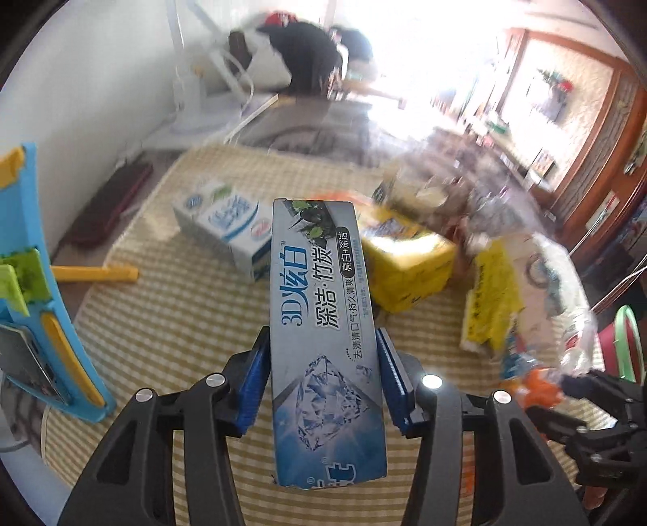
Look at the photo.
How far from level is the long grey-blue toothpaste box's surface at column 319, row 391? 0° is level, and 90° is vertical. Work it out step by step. Normal (right, down, forward): (0.17, -0.57, -0.80)
Up: (0.15, -0.60, -0.79)
Result: 2°
